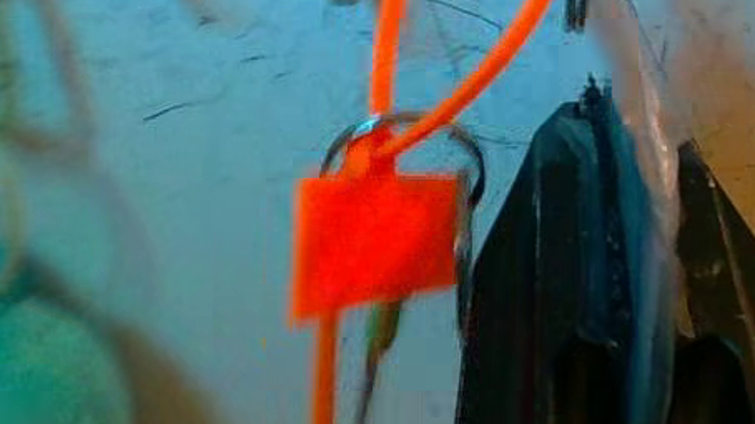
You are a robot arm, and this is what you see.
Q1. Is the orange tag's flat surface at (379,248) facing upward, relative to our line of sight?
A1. Nope

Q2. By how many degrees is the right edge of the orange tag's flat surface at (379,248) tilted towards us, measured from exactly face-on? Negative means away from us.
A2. 3

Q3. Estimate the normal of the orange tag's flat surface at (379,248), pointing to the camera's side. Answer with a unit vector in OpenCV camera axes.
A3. x=-0.05, y=0.21, z=-0.98

